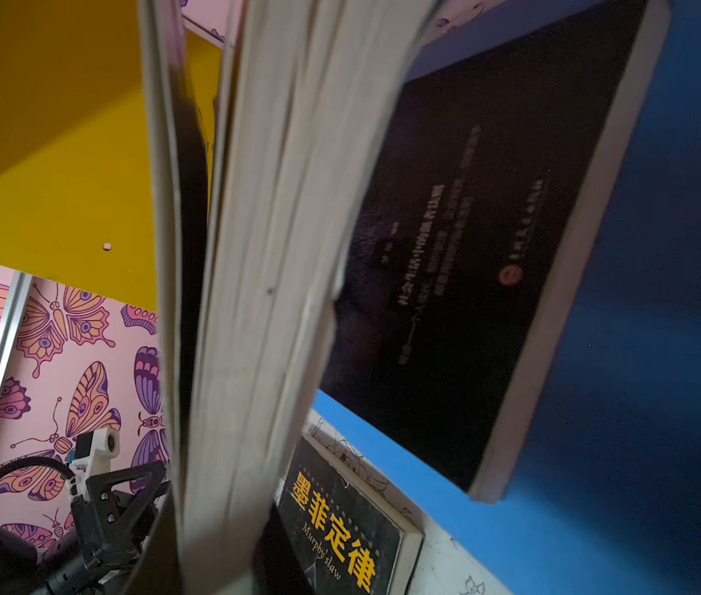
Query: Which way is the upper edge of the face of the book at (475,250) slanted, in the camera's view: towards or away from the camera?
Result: Away from the camera.
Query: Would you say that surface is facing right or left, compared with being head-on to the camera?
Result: Left.
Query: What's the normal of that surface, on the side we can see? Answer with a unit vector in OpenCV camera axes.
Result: [-0.68, -0.23, -0.70]
